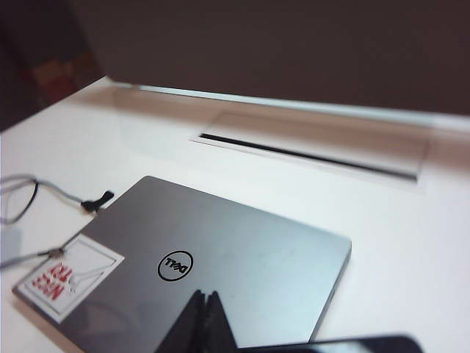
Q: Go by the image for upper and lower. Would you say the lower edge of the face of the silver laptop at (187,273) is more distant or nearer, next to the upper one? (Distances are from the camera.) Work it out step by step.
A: Normal (right, down, forward): (-0.17, -0.77, -0.61)
Result: Nearer.
